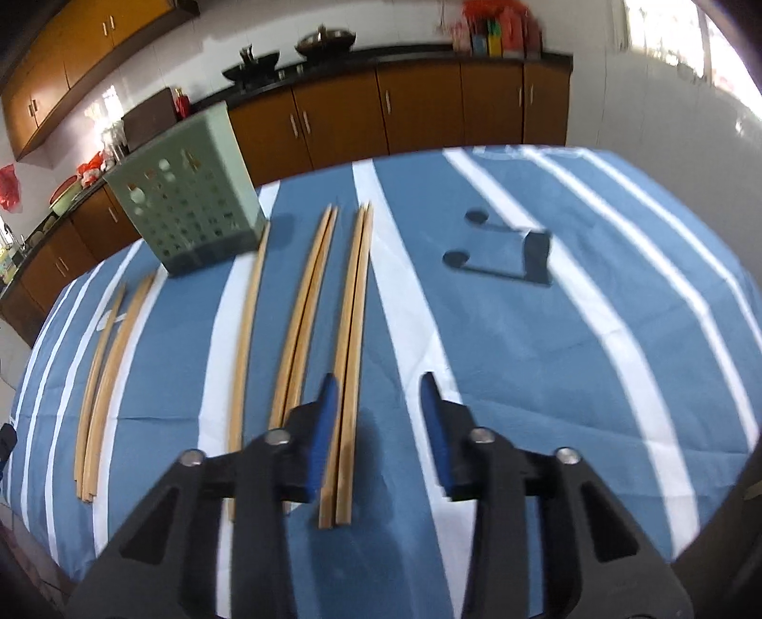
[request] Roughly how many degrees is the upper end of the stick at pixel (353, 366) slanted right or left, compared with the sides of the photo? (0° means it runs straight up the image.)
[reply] 5° right
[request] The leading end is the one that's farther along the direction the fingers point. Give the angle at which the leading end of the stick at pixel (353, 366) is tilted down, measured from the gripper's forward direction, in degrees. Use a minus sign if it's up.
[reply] -35
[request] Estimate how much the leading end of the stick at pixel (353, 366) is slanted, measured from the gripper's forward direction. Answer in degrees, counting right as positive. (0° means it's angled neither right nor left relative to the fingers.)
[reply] 2
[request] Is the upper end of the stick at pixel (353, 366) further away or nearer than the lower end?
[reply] further away
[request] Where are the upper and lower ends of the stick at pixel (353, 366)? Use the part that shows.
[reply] (369, 205) and (342, 524)
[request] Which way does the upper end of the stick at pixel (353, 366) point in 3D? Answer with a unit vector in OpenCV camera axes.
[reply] [0.02, -0.77, 0.64]
